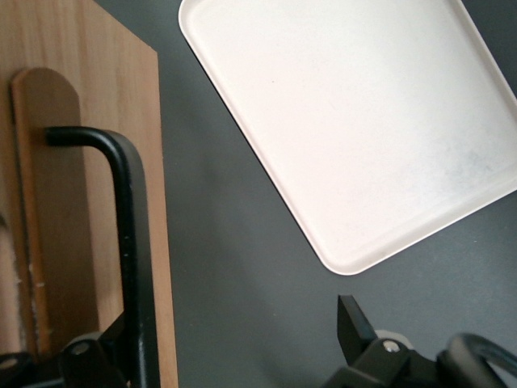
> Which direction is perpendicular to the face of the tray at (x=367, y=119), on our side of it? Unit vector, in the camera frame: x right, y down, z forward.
(-0.12, 0.13, -0.98)
